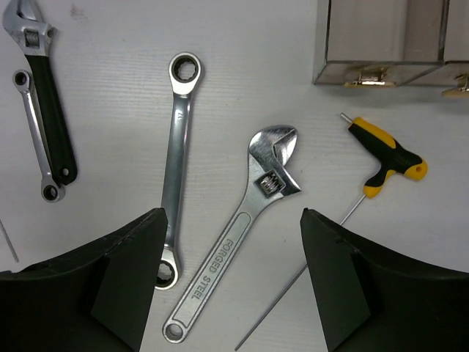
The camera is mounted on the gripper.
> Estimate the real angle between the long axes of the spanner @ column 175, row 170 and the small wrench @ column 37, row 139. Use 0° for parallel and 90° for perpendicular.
19°
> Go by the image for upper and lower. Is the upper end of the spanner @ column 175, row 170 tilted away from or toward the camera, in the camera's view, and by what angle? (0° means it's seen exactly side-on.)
6° toward
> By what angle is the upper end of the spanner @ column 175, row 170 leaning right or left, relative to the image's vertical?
4° right
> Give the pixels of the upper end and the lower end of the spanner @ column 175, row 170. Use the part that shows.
column 185, row 52 and column 166, row 289
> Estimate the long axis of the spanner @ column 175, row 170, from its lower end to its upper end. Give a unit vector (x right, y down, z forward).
[0.09, -0.99, -0.08]
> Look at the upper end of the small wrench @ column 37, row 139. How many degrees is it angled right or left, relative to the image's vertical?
14° left
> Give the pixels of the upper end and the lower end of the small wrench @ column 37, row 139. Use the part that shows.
column 20, row 70 and column 53, row 202
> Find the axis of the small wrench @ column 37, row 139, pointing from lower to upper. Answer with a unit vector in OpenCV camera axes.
[-0.23, -0.97, -0.04]
